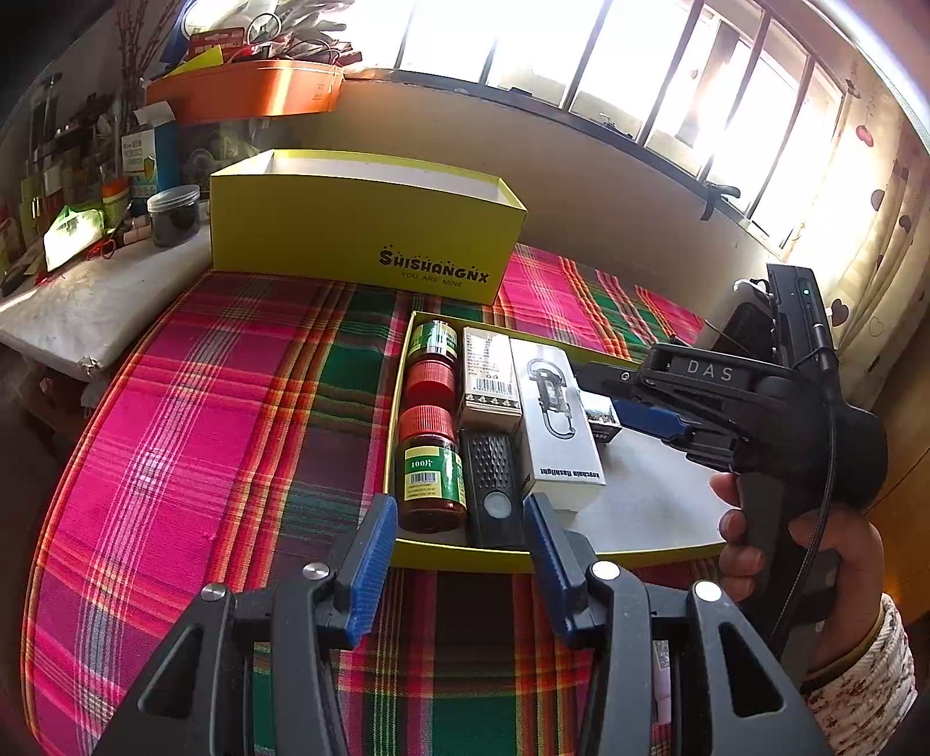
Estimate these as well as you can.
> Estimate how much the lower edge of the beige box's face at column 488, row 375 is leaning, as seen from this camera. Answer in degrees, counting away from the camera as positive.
-49
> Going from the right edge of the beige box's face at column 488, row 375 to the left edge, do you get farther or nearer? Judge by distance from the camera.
nearer
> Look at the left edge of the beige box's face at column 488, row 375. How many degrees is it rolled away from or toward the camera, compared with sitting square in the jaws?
toward the camera by 13°
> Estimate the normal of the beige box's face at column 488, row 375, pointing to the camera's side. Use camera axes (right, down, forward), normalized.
x=0.25, y=-0.71, z=-0.66
